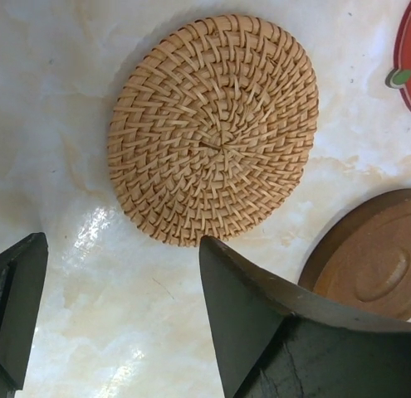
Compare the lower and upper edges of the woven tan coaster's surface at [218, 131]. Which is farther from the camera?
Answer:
lower
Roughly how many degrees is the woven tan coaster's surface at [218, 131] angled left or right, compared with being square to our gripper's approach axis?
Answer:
right by 16 degrees
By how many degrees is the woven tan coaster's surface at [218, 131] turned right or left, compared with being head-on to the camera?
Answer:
right by 30 degrees
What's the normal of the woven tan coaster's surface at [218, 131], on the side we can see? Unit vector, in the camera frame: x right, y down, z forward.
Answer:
x=0.44, y=0.42, z=-0.79
